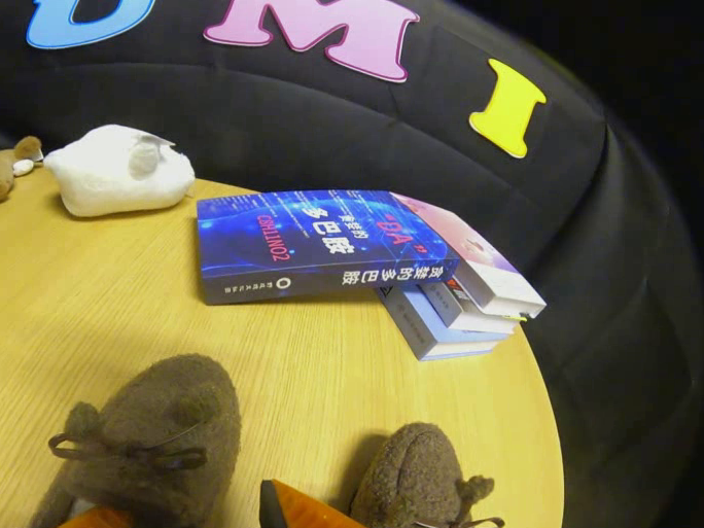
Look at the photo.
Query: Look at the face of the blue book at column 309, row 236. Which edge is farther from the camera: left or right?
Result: right
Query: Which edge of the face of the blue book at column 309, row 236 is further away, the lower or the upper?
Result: upper
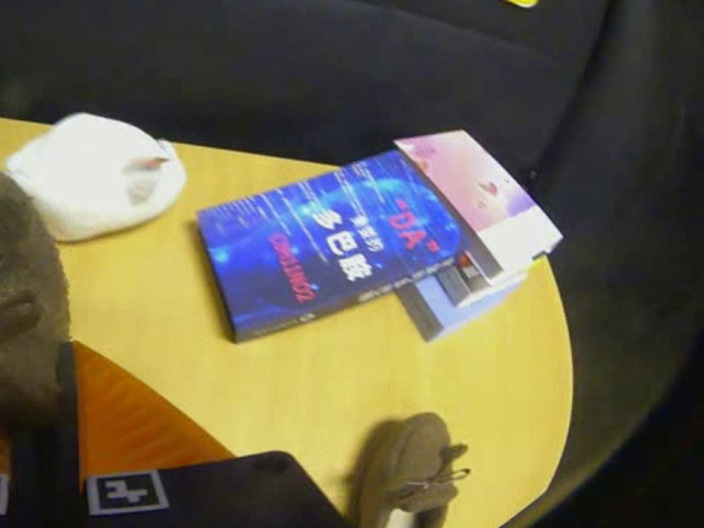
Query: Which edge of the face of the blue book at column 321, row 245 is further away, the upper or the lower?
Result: upper
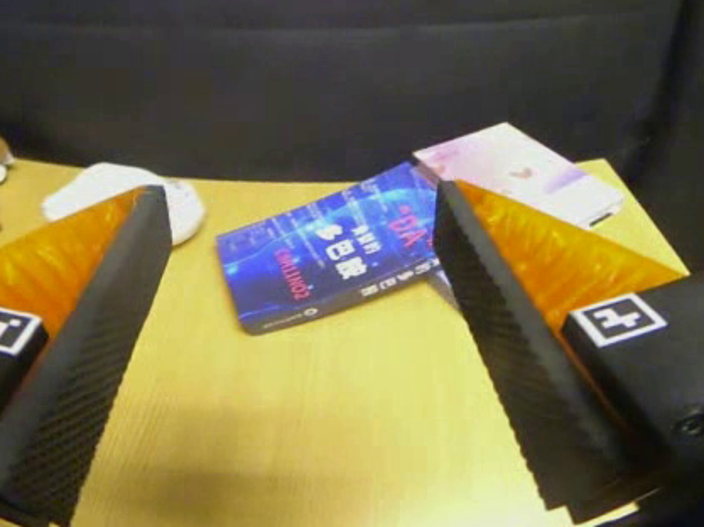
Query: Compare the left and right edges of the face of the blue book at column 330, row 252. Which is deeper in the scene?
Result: left
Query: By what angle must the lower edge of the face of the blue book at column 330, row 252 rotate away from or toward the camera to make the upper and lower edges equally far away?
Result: turn it 36° away from the camera
